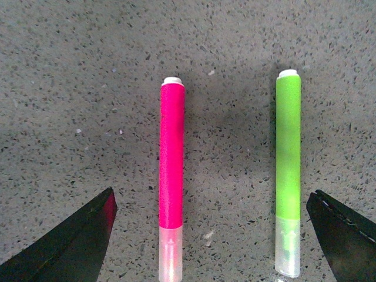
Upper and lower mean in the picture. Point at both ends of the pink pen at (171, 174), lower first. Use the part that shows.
(169, 281) and (173, 77)
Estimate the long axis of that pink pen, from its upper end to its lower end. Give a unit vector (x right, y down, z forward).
(-0.02, 1.00, -0.05)
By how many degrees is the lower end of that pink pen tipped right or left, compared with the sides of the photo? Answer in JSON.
{"direction": "left", "degrees": 1}
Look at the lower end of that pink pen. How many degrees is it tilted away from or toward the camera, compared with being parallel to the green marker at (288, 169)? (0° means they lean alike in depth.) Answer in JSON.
{"direction": "away", "degrees": 1}
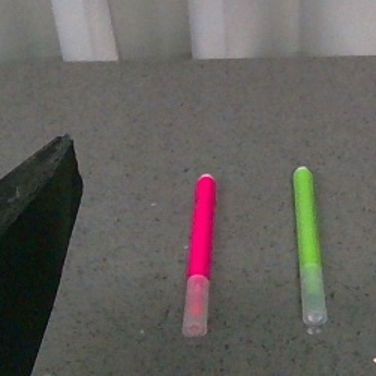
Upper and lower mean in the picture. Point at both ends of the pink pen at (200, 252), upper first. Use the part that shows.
(206, 174) and (194, 336)
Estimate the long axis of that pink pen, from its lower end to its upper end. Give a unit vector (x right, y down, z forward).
(0.07, -0.74, 0.67)
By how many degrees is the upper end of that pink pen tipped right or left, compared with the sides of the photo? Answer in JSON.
{"direction": "right", "degrees": 4}
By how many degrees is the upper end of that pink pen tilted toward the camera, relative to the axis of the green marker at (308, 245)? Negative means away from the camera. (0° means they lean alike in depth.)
0
